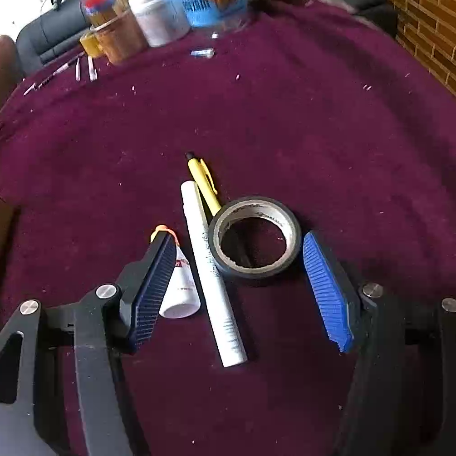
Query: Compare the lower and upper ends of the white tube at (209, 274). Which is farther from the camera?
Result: Upper.
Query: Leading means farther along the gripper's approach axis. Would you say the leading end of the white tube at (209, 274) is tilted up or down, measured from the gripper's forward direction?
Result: Up.
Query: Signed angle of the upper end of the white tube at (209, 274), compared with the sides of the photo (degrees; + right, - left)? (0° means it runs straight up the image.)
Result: -15
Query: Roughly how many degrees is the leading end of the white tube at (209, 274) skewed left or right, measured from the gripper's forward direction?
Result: Left by 19 degrees.
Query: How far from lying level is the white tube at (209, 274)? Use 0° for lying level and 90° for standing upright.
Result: 0 degrees.
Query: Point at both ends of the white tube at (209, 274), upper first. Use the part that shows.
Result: (186, 181) and (235, 364)
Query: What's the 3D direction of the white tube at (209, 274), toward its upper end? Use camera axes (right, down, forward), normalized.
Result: (-0.26, -0.84, 0.48)
